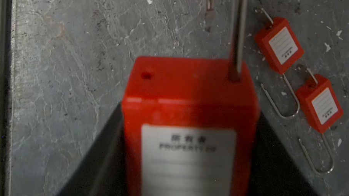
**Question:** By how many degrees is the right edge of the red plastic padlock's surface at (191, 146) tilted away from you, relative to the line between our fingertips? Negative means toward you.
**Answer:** -1

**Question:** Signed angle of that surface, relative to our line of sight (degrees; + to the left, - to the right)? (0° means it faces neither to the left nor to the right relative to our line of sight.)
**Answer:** 0

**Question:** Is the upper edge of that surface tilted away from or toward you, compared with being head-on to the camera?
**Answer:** Toward.

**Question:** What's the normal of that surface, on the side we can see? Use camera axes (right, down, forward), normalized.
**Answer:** [-0.05, 0.63, -0.77]

